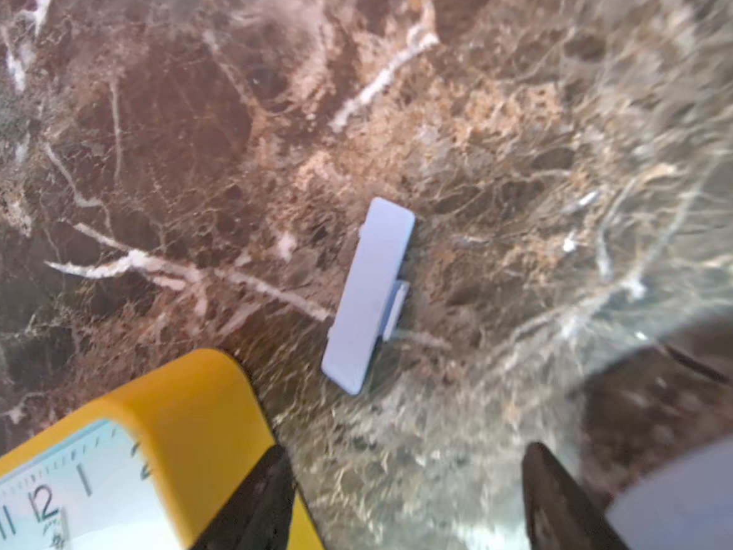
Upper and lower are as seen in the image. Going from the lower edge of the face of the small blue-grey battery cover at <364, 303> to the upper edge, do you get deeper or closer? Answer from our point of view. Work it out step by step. Normal (right, down, forward): (-0.38, 0.17, -0.91)
Result: Closer
